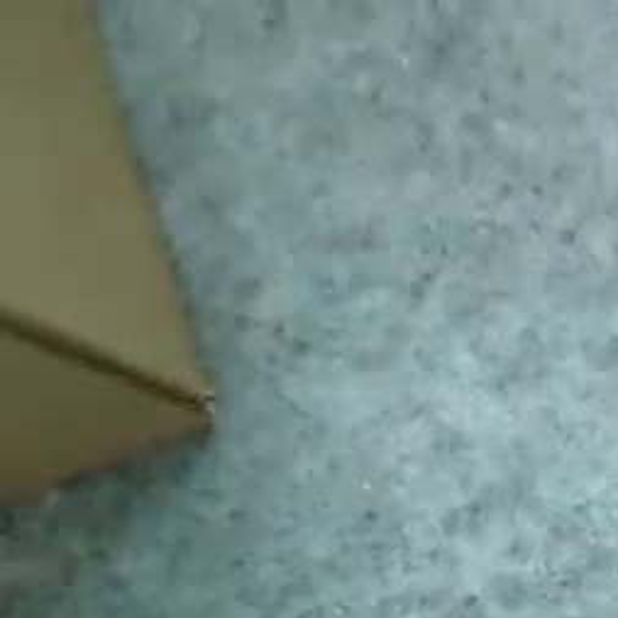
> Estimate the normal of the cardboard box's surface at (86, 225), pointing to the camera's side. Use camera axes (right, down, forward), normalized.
[0.86, -0.40, -0.31]
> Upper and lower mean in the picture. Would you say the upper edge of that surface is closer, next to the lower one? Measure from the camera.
Nope.
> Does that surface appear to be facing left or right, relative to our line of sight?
Right.
